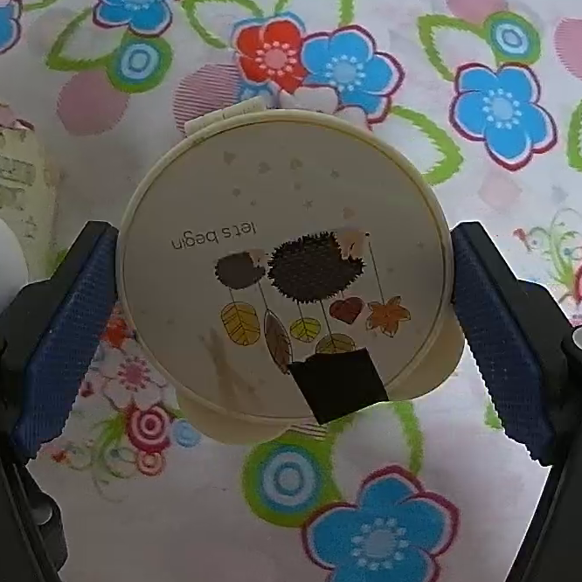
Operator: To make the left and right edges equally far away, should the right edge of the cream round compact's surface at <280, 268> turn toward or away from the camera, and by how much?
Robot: Turn it 2 degrees away from the camera
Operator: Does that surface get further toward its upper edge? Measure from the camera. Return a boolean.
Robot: False
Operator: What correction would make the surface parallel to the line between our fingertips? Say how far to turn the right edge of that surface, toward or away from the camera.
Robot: Turn it 2 degrees away from the camera
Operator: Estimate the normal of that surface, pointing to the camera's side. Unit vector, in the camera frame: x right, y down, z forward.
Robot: [-0.02, 0.33, -0.94]
